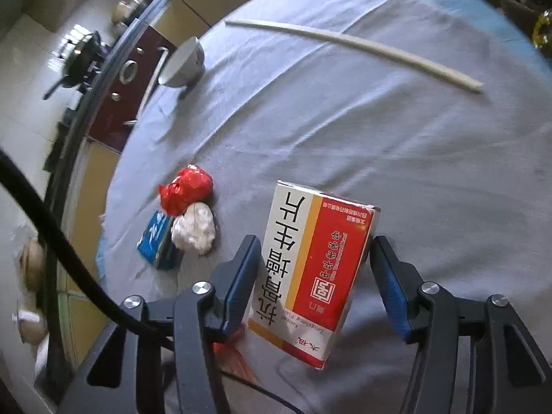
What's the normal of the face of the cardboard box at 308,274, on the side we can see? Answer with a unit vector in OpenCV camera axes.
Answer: x=-0.58, y=-0.02, z=-0.81
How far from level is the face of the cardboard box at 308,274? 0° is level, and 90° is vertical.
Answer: 12°
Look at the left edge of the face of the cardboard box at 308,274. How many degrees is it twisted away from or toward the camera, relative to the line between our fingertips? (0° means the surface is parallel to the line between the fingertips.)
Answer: 28° away from the camera
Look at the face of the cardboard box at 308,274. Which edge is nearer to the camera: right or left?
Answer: the right edge
